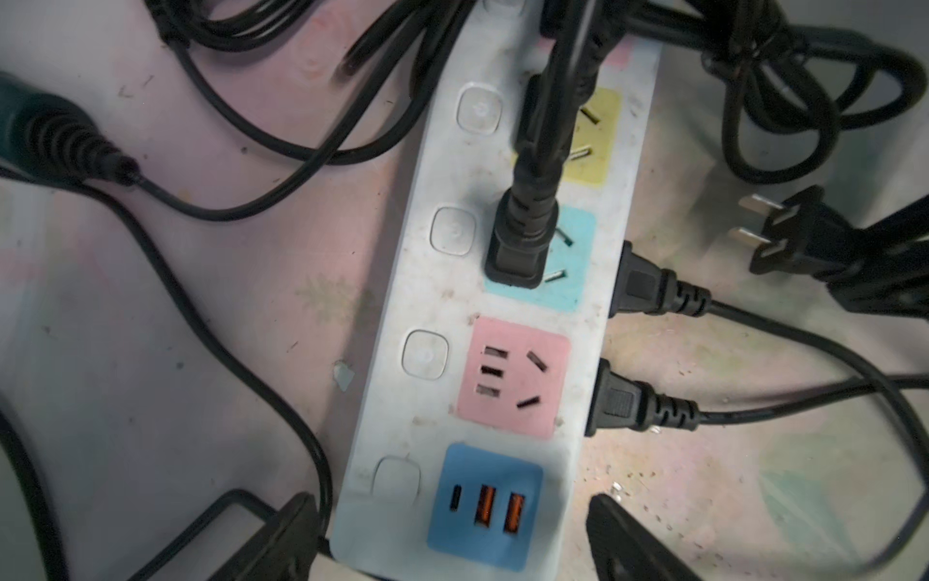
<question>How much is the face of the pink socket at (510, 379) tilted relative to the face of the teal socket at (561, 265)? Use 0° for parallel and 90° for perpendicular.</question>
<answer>0°.</answer>
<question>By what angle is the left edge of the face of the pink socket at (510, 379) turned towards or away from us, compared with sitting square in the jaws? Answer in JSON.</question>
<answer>{"direction": "away", "degrees": 1}</answer>
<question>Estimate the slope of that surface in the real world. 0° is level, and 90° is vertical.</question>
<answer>1°.</answer>
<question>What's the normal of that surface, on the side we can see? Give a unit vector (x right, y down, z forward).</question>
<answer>(0.01, -0.11, -0.99)</answer>
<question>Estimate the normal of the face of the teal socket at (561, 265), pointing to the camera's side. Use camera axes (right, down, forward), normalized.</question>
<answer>(0.01, -0.11, -0.99)</answer>
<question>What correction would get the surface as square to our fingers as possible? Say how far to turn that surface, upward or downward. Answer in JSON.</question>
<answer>{"turn": "down", "degrees": 30}</answer>
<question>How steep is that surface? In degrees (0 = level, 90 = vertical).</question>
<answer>1°.</answer>
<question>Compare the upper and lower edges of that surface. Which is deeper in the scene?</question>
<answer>The upper edge.</answer>
